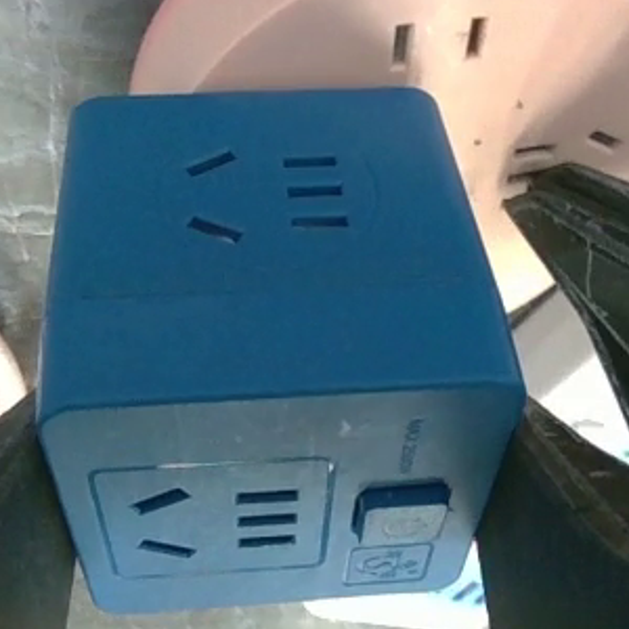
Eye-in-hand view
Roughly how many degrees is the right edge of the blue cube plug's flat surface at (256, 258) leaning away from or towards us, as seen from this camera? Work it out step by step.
Normal (right, down, forward): (0.05, -0.63, -0.77)
Result: 0 deg
